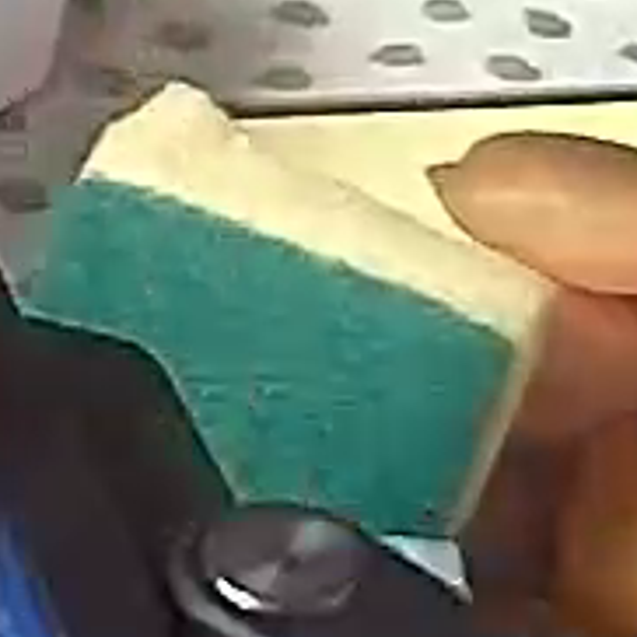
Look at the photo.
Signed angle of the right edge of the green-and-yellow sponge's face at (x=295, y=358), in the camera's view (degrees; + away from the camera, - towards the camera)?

-15

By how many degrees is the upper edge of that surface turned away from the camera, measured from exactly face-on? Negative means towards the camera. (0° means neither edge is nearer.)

-17

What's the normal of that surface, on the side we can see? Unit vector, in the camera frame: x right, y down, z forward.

[-0.24, 0.27, -0.93]

